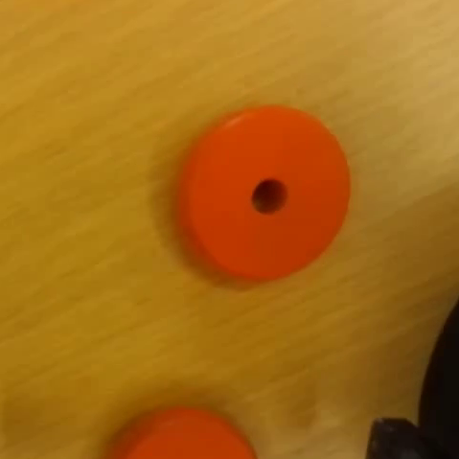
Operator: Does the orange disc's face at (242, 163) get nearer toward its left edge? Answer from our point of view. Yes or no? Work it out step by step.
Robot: Normal (right, down, forward): x=0.29, y=0.11, z=-0.95
Result: Yes
